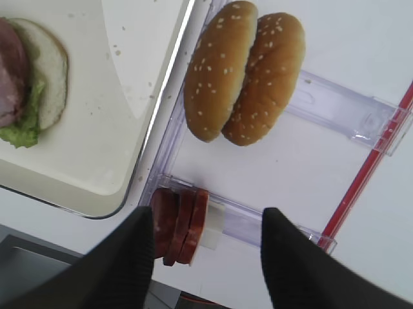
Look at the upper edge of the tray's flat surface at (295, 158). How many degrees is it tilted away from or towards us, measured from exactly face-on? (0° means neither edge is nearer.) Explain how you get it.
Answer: Normal (right, down, forward): (-0.06, 0.33, -0.94)
Result: Towards by 20°
